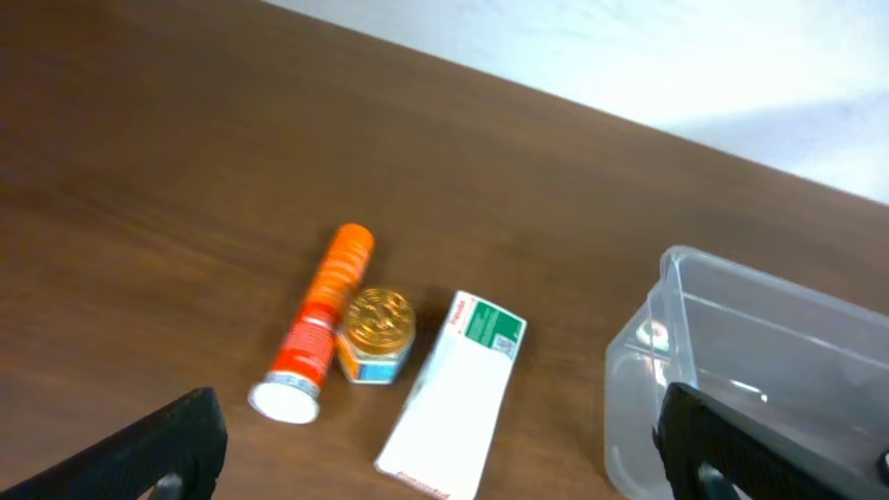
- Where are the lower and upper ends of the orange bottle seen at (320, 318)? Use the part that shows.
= (276, 419) and (360, 226)
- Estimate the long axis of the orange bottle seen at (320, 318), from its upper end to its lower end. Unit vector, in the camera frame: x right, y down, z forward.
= x=-0.15, y=0.68, z=-0.72
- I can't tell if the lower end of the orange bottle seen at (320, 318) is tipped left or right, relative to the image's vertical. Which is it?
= Left
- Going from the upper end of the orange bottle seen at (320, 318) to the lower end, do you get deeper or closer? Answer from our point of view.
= Closer
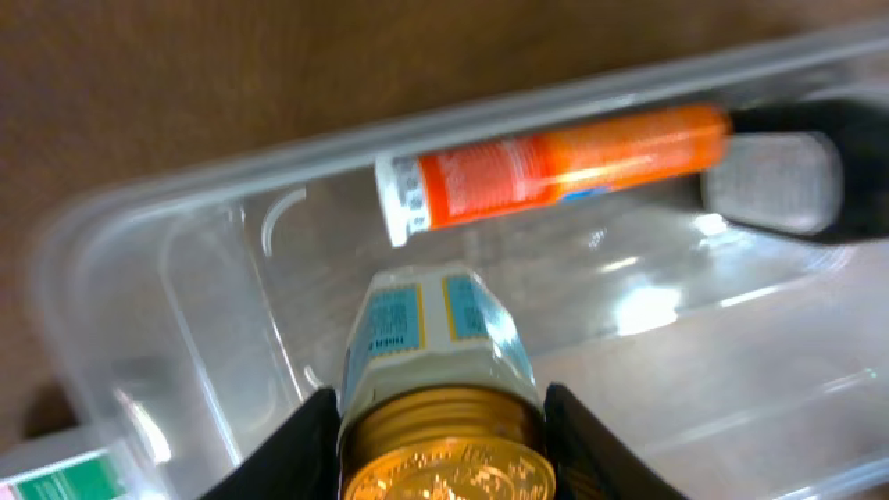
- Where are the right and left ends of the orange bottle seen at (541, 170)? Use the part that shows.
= (729, 132) and (381, 203)
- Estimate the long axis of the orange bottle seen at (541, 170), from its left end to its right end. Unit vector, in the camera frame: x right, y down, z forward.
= x=0.96, y=-0.22, z=0.16
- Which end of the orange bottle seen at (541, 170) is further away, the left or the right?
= The right end
